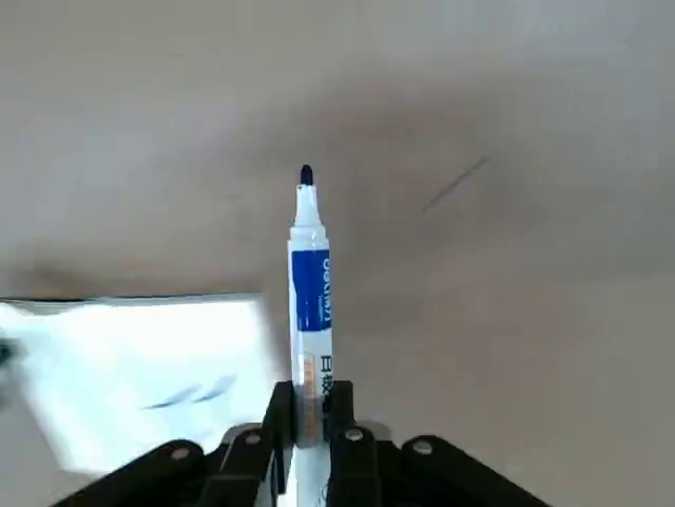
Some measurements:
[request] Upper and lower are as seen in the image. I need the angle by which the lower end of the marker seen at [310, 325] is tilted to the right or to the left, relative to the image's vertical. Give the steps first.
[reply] Ends: lower [314, 506]; upper [307, 165]
Result: 1° right
